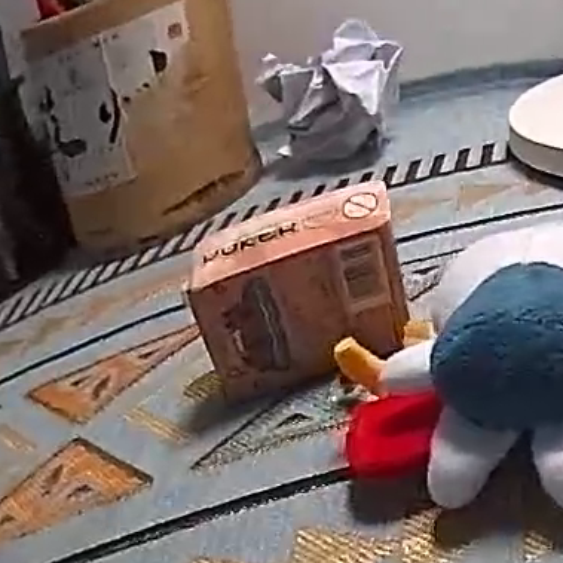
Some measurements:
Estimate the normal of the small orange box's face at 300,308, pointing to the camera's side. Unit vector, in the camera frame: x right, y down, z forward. [-0.04, 0.46, -0.89]
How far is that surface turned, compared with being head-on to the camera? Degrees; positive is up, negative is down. -29
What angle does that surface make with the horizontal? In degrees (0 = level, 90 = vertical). 87°
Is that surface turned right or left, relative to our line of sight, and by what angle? Left by 1°
